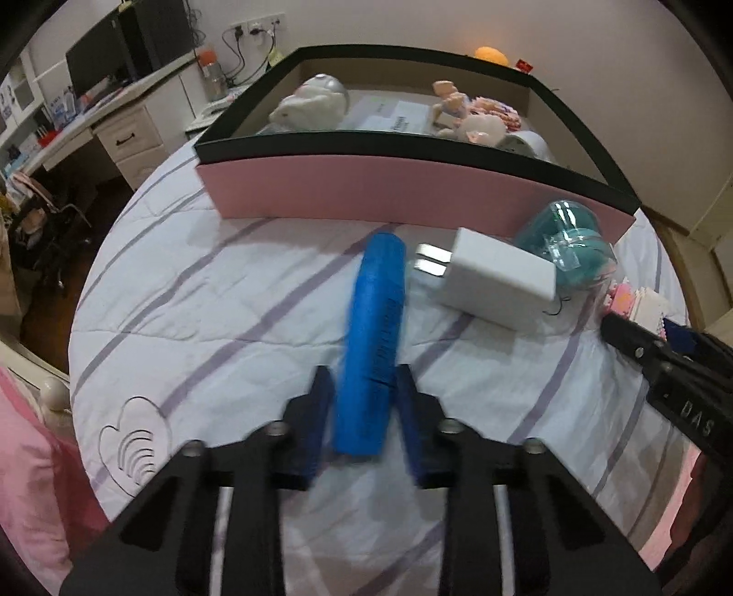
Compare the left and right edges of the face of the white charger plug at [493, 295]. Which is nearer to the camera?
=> right
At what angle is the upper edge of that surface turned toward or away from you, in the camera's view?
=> toward by 48 degrees
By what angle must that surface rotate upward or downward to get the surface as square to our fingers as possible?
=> turn it up by 40 degrees
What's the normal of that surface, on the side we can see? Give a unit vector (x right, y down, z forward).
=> x=-0.37, y=0.75, z=-0.55
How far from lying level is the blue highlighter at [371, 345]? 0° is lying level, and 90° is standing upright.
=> 6 degrees
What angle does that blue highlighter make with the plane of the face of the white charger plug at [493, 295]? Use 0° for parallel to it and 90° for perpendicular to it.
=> 71 degrees
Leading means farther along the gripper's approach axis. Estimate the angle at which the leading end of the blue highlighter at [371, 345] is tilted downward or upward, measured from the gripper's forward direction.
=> up by 54 degrees
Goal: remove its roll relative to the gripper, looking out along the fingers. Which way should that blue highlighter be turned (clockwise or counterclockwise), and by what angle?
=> turn it CCW by 11 degrees
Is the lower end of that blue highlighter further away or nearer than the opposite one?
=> nearer
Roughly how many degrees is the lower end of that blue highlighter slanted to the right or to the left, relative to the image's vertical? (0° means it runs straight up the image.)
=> left by 8 degrees
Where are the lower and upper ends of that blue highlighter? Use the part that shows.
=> [354, 456] and [386, 233]
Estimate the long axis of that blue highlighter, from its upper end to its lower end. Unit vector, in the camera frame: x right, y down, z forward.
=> x=-0.14, y=0.92, z=-0.37
